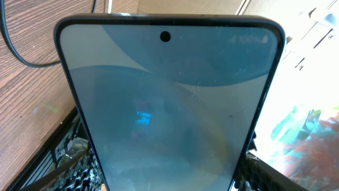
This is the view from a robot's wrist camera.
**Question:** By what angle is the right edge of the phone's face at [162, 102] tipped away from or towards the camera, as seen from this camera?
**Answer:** 6 deg towards.

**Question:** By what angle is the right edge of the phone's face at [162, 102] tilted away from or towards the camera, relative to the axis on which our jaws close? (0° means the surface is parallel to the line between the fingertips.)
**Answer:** 3 deg towards.

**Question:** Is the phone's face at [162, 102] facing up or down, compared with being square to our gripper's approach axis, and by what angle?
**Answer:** 2 deg down.

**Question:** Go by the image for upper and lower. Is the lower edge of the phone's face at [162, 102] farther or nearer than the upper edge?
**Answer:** Farther.

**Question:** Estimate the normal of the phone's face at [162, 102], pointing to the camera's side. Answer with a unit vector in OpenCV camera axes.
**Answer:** x=-0.05, y=0.46, z=-0.88

